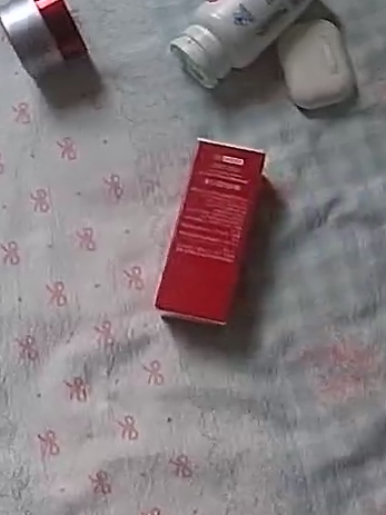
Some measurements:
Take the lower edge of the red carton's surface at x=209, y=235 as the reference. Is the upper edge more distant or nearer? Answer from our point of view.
More distant
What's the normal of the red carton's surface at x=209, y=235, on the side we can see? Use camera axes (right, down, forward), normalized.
x=0.01, y=-0.18, z=-0.98
